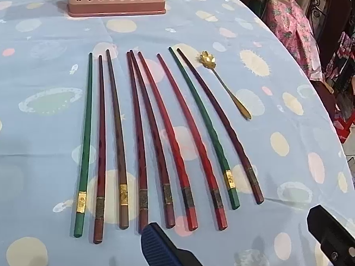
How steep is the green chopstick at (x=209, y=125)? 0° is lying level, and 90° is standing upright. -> 0°
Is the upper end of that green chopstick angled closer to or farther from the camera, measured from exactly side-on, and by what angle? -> 34° farther
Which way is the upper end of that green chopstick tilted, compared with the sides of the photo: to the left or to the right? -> Left
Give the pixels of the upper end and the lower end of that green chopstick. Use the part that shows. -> (x=169, y=47) and (x=236, y=208)
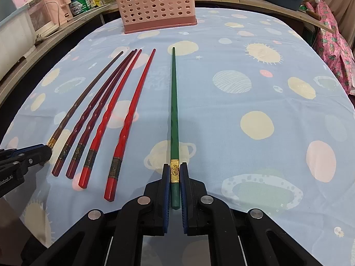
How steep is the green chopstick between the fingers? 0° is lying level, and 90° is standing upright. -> 2°
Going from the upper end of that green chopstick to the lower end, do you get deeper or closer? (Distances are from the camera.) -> Closer
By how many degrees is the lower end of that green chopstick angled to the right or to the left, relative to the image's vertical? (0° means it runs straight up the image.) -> 1° right
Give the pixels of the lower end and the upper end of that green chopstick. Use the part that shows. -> (x=175, y=209) and (x=173, y=47)
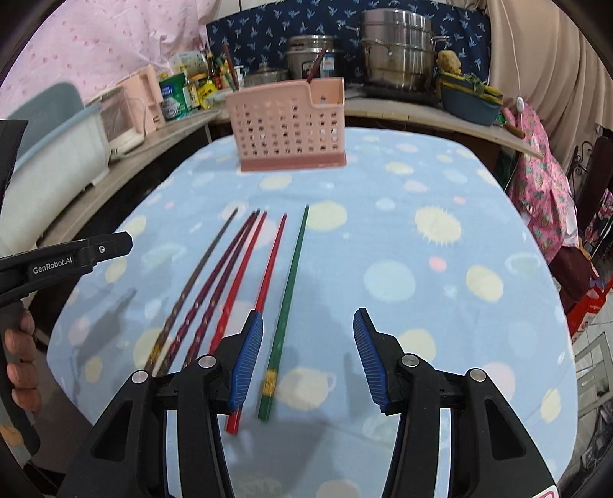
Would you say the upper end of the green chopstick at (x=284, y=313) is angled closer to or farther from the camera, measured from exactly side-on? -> Farther
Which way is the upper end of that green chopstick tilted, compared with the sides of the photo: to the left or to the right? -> Right
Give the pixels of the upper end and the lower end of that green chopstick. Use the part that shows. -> (x=307, y=205) and (x=262, y=420)
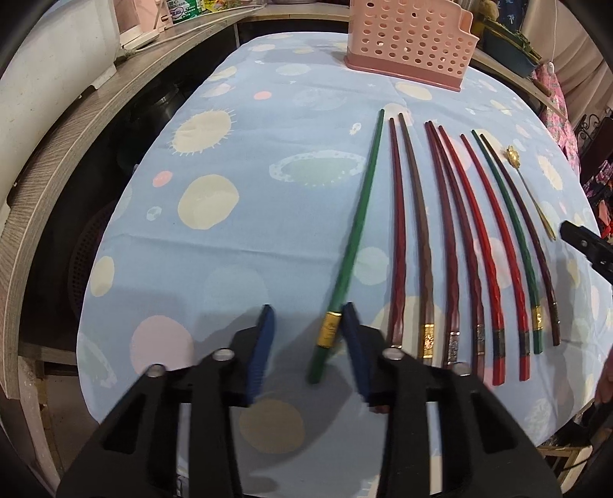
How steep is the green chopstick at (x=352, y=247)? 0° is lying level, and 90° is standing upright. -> 1°
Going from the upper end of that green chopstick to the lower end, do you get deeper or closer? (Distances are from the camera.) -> Closer
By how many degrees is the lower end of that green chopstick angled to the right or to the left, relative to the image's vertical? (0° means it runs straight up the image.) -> 14° left
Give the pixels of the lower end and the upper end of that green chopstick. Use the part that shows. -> (x=311, y=383) and (x=381, y=109)
